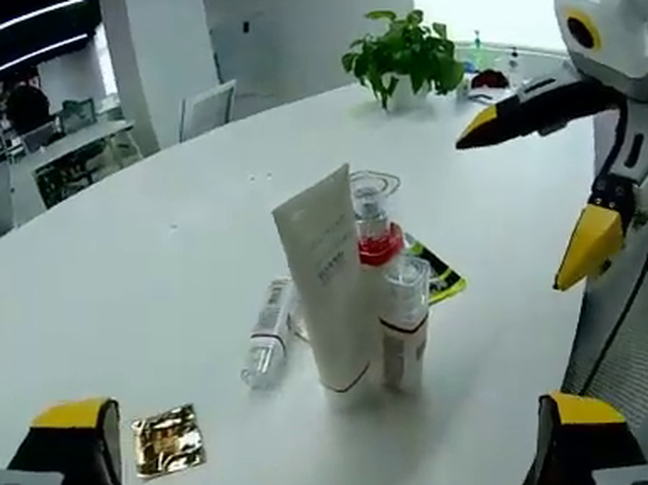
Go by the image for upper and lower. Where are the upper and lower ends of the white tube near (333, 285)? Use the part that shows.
(308, 170) and (357, 400)
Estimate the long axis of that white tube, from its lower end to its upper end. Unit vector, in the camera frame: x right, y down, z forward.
(-0.18, -0.84, -0.51)
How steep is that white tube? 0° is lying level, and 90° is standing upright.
87°.
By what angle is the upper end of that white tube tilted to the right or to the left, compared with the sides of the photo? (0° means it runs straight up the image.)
12° left.
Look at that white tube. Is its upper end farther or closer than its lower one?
Closer.
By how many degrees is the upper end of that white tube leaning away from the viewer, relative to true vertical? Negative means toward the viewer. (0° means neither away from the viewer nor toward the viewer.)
2
